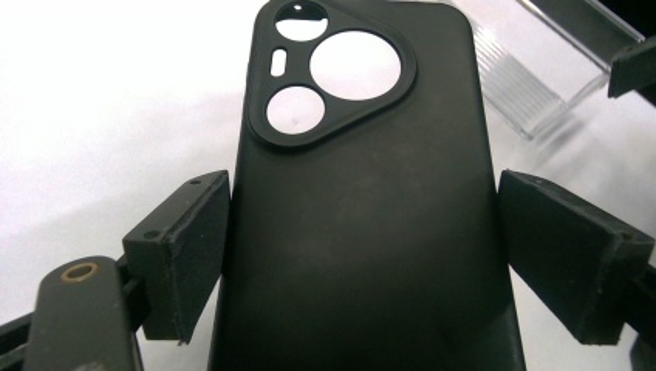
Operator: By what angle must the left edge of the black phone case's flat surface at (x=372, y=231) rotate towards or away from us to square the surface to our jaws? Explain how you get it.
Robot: Normal (right, down, forward): x=-0.03, y=-0.33, z=-0.95
Line between the fingertips: x=1.00, y=0.00, z=0.00
Result: Turn it towards us by 2 deg
